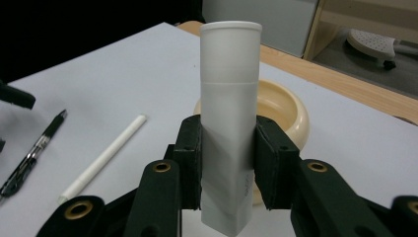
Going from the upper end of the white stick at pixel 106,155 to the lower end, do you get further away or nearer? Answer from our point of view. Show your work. Ends: lower 60,204; upper 144,115
Axis, upper to lower (right, down, forward): (-0.43, 0.66, -0.61)
Result: Nearer
